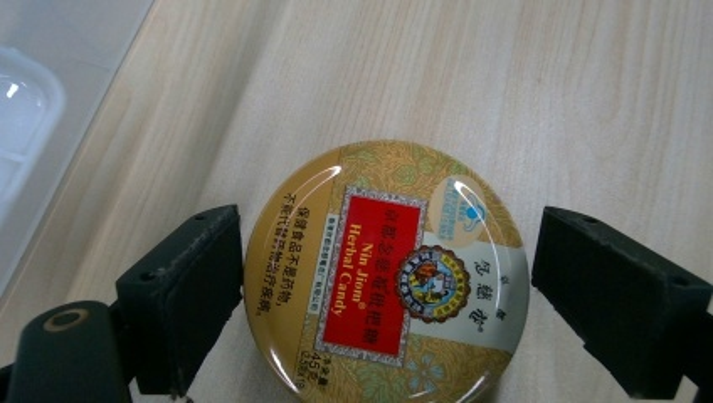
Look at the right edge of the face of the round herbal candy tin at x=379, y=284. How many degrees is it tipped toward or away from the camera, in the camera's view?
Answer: away from the camera by 4°
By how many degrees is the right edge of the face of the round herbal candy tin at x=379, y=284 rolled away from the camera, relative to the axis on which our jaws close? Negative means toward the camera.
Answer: 0
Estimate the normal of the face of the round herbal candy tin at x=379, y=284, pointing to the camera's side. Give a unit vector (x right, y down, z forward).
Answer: x=0.00, y=-0.22, z=-0.98
